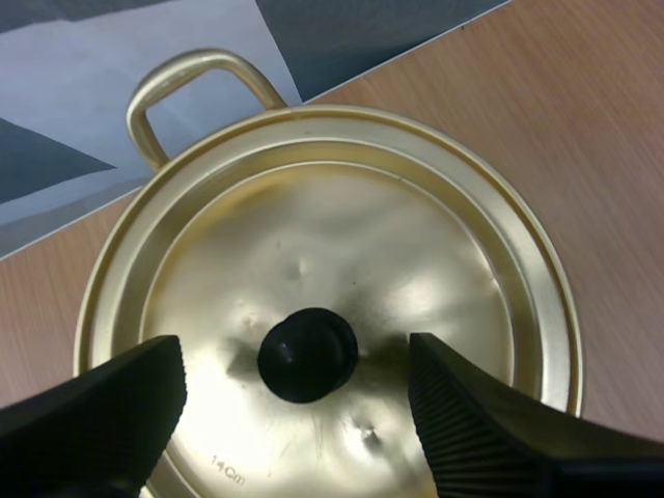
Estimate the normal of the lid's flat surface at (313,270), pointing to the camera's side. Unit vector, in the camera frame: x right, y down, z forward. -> (-0.12, -0.16, -0.98)
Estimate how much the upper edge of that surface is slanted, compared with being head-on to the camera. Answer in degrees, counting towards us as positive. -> -6
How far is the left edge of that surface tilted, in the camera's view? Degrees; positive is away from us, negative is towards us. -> 9
